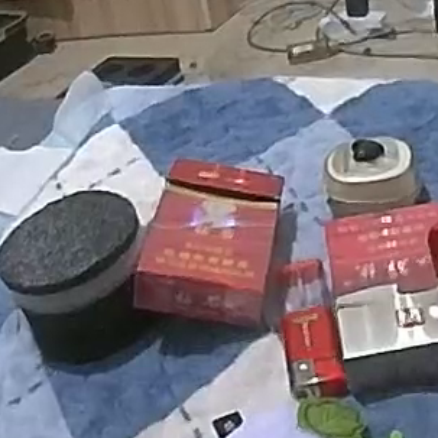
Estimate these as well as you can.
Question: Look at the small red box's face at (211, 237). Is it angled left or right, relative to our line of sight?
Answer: Left.

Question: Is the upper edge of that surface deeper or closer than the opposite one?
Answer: Deeper.

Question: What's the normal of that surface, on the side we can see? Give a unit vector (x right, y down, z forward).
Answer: (-0.16, -0.79, -0.60)

